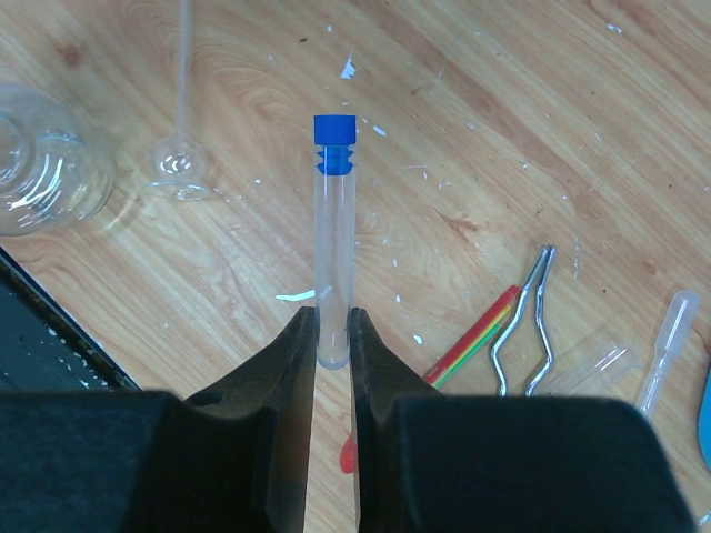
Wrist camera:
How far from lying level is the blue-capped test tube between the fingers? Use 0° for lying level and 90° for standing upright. 24°
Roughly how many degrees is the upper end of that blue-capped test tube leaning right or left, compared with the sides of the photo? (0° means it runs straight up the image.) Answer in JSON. {"direction": "right", "degrees": 1}
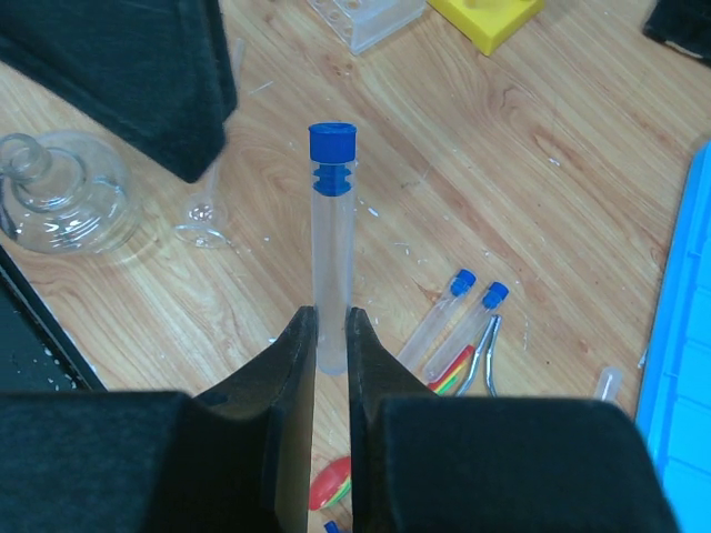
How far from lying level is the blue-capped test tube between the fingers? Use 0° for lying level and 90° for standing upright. 47°
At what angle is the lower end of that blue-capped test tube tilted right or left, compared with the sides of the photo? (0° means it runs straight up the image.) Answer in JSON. {"direction": "none", "degrees": 0}
